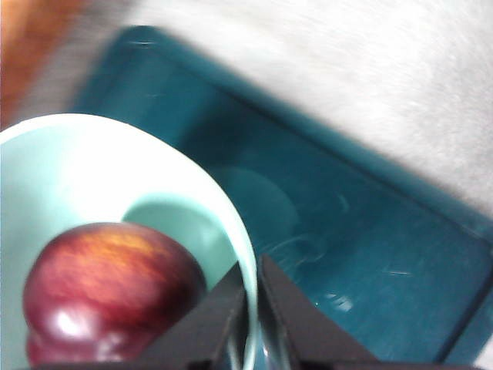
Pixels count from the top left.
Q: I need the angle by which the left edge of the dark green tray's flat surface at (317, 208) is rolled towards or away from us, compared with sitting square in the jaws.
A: 11° away from us.
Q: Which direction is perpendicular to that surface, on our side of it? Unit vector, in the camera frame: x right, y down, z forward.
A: x=-0.19, y=-0.06, z=-0.98
